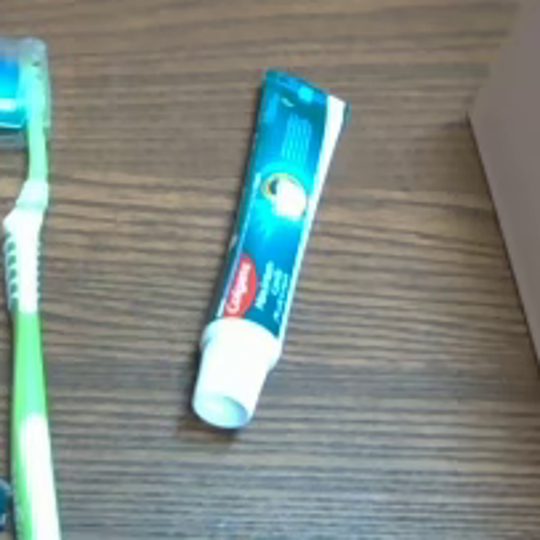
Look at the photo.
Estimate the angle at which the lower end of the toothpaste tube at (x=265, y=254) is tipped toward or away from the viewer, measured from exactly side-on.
Toward the viewer by 46 degrees.

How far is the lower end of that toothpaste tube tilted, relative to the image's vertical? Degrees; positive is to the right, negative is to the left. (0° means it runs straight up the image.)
-14

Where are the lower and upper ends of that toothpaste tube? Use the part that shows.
(x=221, y=427) and (x=309, y=78)

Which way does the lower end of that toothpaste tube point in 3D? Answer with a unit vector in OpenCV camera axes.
[-0.17, 0.72, -0.68]

